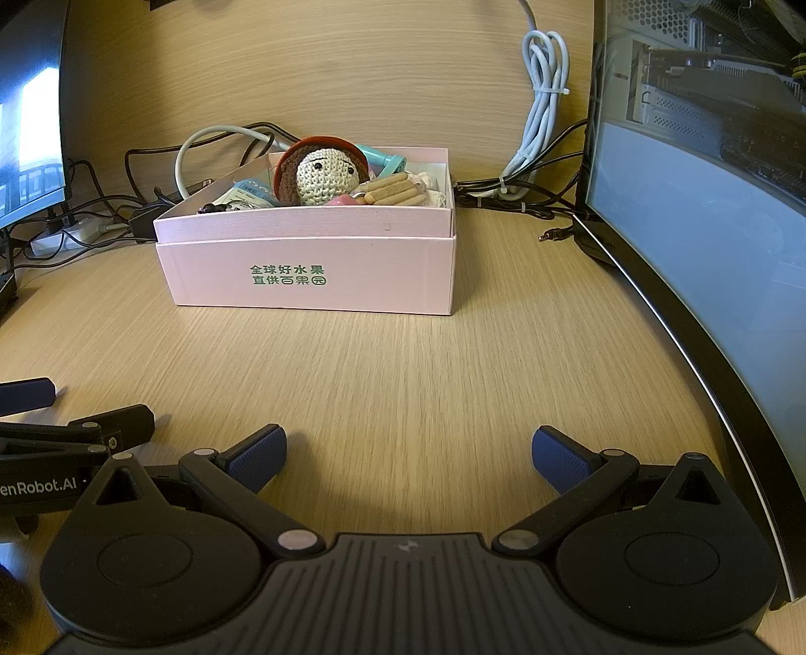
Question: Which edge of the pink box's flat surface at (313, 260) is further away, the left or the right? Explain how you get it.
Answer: Normal (right, down, forward): x=-0.10, y=0.61, z=-0.79
Result: Left.

